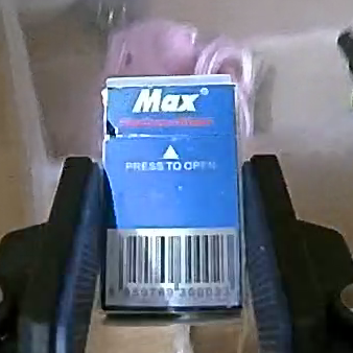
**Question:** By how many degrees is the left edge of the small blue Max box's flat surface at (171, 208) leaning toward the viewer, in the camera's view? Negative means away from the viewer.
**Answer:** 1

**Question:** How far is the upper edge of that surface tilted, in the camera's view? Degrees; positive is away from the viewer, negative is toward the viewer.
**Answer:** 15

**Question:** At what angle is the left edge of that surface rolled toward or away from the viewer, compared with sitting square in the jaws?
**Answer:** 0 degrees.

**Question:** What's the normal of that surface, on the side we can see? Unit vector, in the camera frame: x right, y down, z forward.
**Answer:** [0.02, -0.31, -0.95]

